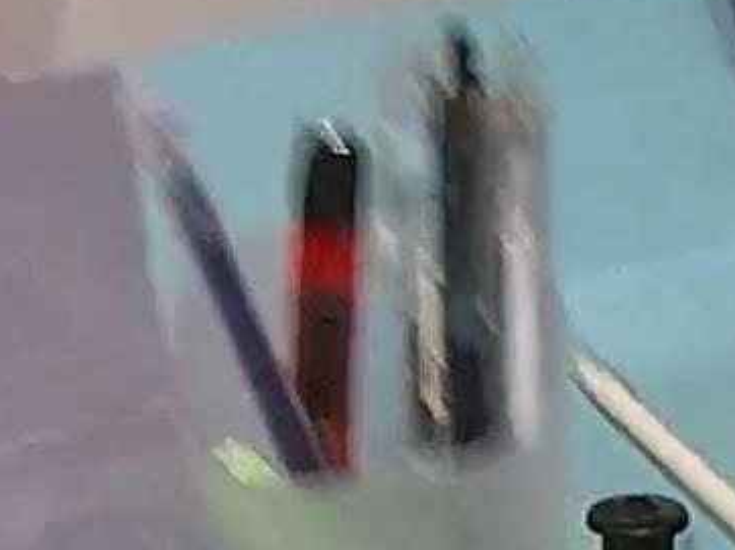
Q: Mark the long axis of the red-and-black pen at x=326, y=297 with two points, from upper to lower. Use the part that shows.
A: x=330, y=122 and x=326, y=471
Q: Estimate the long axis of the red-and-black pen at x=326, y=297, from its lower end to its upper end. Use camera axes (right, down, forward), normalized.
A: [0.02, -0.99, -0.13]
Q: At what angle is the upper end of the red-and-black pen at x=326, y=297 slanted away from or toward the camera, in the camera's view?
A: 9° toward the camera
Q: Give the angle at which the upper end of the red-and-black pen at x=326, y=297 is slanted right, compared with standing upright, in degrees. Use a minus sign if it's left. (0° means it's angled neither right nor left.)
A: 10
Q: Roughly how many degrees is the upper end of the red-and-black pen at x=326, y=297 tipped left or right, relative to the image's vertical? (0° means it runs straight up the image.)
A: 1° right
